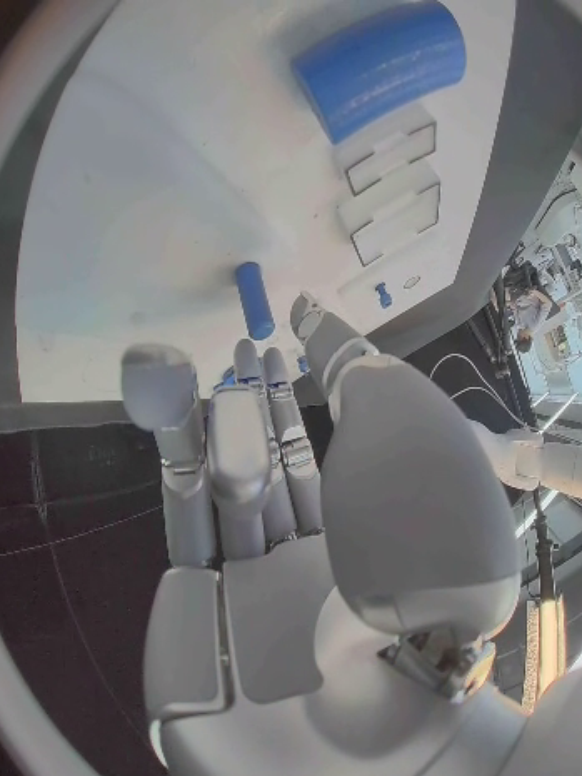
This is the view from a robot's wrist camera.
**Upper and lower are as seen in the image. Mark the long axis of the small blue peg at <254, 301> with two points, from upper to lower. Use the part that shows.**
<244, 262> and <264, 339>

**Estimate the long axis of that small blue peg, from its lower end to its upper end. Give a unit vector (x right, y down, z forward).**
x=-0.36, y=-0.91, z=0.22

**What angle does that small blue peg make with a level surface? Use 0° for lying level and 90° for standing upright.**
89°

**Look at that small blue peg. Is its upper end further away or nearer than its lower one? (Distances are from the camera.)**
further away

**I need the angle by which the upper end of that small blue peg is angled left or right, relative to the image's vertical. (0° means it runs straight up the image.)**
15° left

